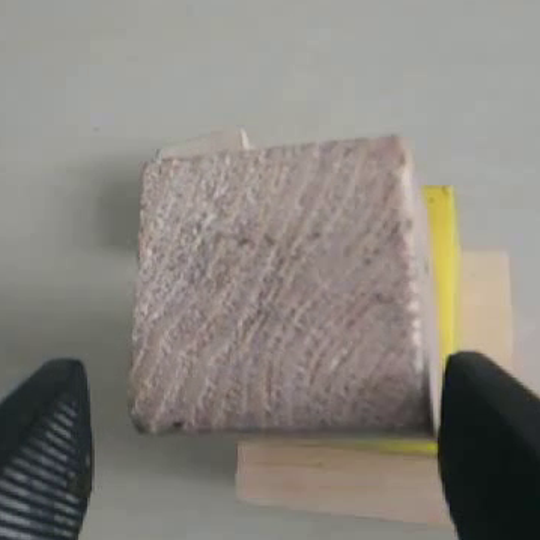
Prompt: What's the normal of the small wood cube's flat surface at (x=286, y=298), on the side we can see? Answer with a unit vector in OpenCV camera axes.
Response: [-0.31, -0.26, -0.91]

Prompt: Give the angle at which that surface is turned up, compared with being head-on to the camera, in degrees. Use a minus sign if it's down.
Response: 13

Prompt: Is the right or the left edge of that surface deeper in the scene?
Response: left

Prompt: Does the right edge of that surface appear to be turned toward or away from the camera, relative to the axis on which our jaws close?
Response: toward

